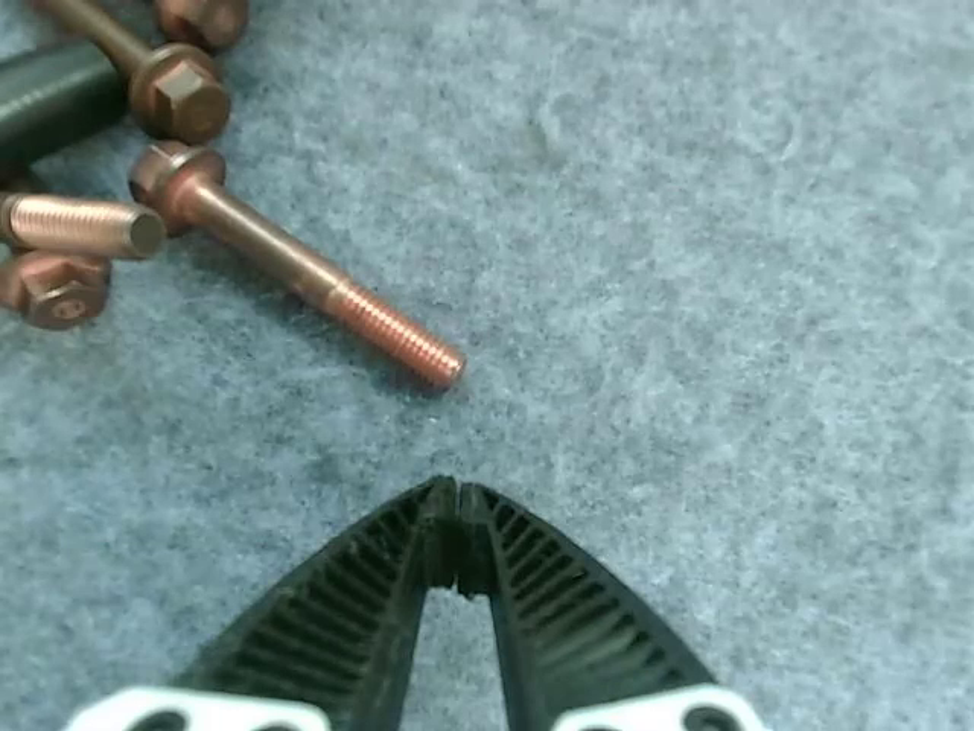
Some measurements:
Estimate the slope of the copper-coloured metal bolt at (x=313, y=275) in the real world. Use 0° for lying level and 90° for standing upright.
6 degrees

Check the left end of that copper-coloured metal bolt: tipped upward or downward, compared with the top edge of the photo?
up

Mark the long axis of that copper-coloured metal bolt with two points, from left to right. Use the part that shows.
(x=142, y=155) and (x=457, y=378)

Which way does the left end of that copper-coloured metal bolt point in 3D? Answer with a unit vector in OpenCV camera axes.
[-0.82, -0.58, -0.01]

